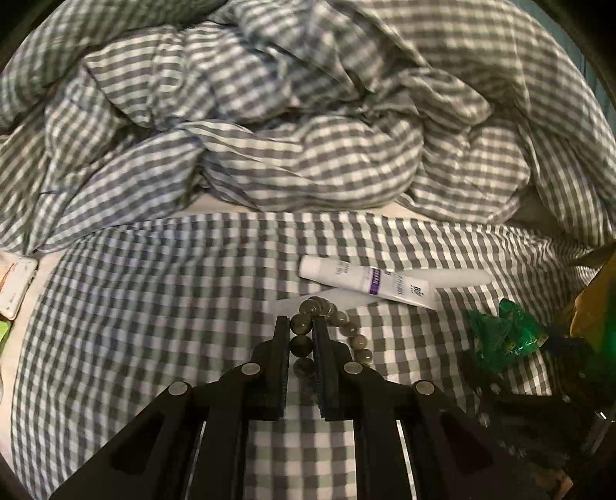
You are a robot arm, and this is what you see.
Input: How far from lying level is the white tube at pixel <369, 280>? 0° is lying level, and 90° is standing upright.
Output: 2°
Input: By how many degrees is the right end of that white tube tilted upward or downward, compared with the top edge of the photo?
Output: Downward by 13°
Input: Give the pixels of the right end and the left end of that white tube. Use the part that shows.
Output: <438, 296> and <299, 264>
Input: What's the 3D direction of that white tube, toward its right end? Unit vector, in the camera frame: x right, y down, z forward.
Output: [0.97, 0.22, -0.13]
